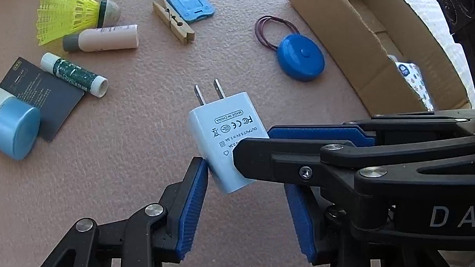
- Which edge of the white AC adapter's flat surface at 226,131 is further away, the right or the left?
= right
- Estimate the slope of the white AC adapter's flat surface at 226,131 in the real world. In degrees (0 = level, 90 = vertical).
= 8°
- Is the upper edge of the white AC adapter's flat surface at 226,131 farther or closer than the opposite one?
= farther
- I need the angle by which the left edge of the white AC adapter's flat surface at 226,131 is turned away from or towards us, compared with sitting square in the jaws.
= towards by 15°
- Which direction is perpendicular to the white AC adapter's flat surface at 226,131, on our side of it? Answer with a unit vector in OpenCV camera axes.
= [0.24, -0.21, -0.95]
